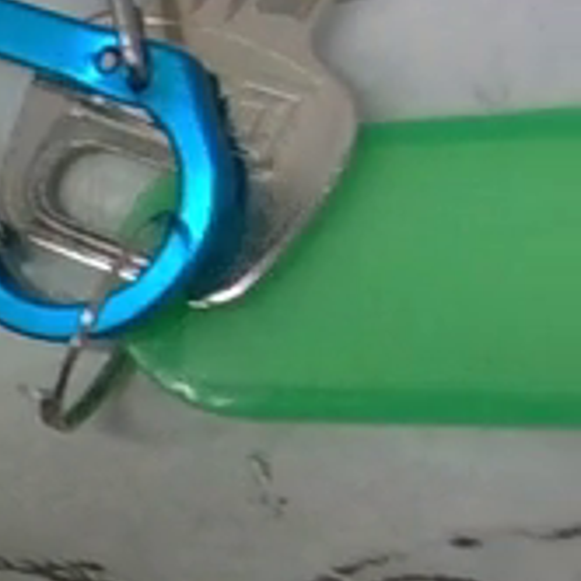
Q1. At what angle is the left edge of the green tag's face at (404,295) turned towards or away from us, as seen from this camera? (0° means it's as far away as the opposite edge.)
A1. 1° away from us

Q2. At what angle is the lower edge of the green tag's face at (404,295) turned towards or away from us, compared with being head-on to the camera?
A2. 3° towards us

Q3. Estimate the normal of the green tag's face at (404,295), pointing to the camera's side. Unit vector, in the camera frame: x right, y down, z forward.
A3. (-0.07, -0.06, -1.00)

